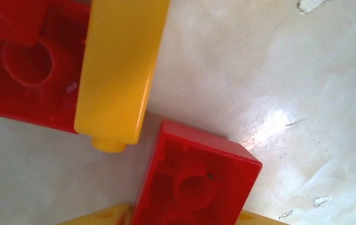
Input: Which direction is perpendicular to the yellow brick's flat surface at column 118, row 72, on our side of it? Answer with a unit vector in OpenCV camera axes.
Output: (0.09, 0.18, -0.98)
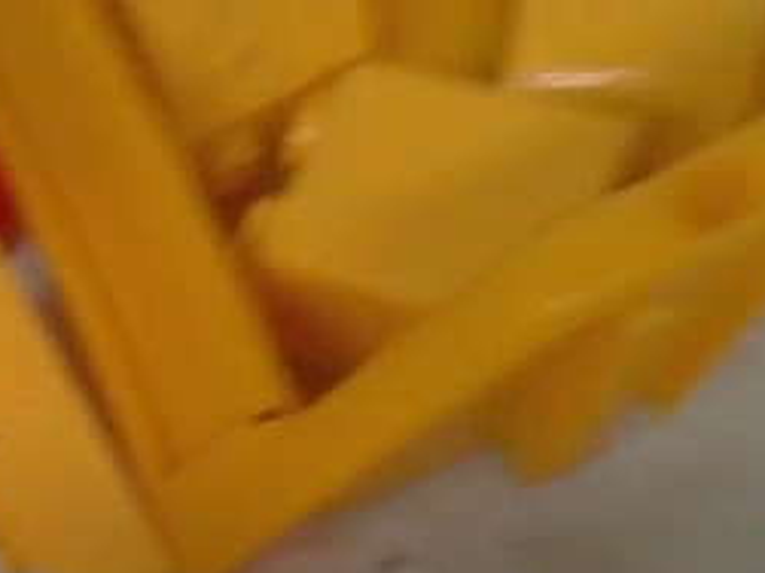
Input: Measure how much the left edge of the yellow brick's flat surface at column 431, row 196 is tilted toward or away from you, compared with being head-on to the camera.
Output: toward me by 5 degrees
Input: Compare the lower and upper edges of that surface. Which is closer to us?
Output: the lower edge
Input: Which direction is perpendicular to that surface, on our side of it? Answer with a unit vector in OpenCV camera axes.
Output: (0.05, -0.45, -0.89)
